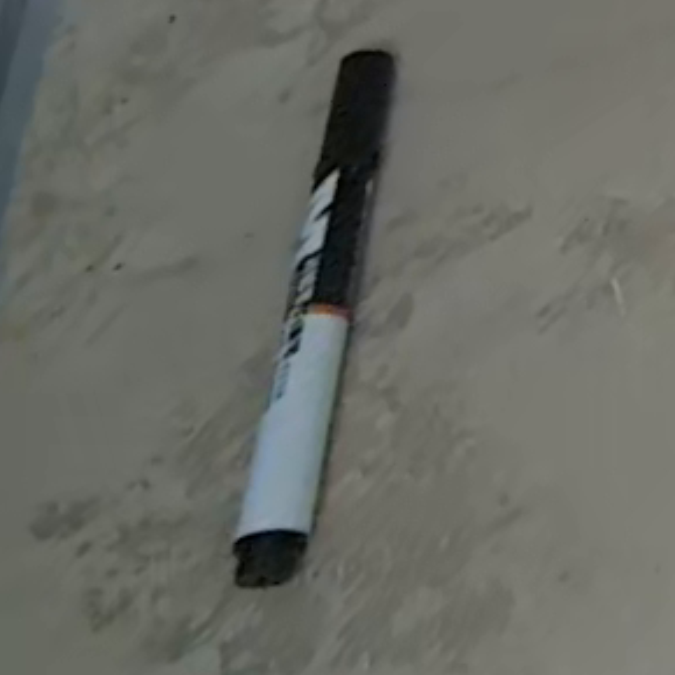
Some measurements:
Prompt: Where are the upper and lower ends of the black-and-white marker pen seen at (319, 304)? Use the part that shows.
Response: (369, 49) and (265, 586)

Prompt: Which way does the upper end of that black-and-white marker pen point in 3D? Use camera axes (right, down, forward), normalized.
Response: (0.07, -0.90, 0.44)

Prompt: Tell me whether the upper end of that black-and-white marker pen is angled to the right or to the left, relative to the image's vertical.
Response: right

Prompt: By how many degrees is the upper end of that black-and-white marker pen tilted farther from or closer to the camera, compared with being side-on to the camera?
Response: farther by 27°

